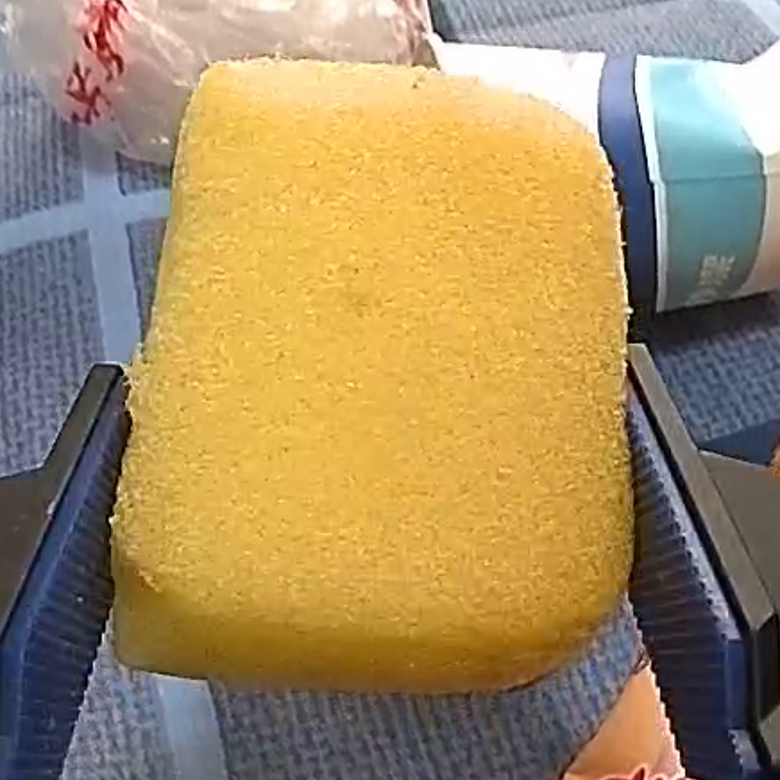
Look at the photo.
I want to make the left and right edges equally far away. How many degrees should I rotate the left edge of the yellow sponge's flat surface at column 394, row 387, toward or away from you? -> Turn it 3 deg away from me.
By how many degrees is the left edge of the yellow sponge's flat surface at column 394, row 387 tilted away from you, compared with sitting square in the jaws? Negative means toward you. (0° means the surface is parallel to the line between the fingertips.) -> -1
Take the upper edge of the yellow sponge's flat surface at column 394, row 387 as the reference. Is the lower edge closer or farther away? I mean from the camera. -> Closer.
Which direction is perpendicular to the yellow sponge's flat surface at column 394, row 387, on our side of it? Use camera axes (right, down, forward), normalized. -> (0.05, -0.35, -0.94)
